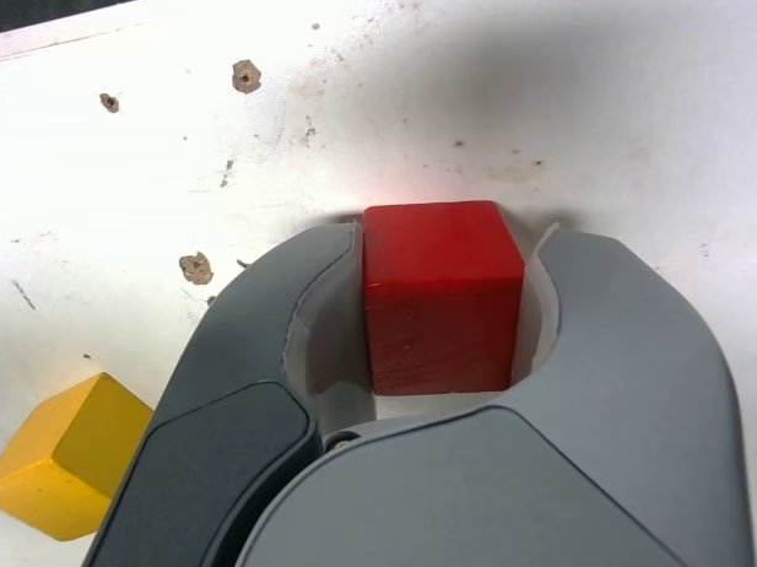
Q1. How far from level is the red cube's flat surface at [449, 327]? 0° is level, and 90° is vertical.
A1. 2 deg

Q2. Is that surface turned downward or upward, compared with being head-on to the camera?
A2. downward

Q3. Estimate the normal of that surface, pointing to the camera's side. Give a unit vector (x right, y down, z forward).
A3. [0.00, 0.54, -0.84]

